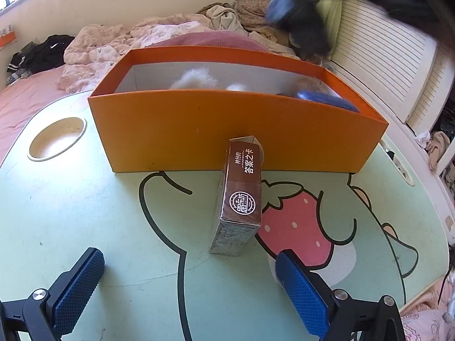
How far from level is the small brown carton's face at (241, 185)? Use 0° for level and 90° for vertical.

2°

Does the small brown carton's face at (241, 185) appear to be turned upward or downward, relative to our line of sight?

up

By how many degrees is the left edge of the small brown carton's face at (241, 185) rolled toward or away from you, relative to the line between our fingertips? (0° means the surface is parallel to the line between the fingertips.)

0°

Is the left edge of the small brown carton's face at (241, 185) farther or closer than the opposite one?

closer

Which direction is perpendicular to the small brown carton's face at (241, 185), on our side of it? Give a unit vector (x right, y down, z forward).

(0.16, -0.66, -0.74)

